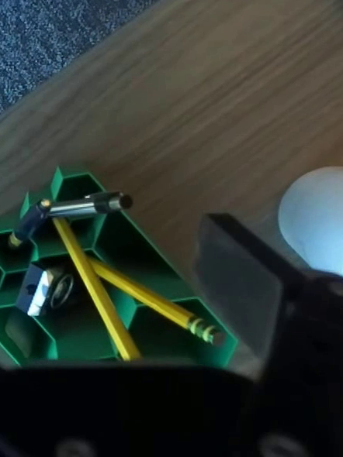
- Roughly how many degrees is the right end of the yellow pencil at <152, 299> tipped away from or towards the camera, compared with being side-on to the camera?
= Towards by 44 degrees
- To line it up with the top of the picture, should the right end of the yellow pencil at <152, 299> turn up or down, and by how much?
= Turn it up by 30 degrees
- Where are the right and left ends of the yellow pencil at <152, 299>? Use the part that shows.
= <223, 341> and <87, 261>
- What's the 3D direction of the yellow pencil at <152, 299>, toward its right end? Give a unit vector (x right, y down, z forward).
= x=0.66, y=0.28, z=-0.70
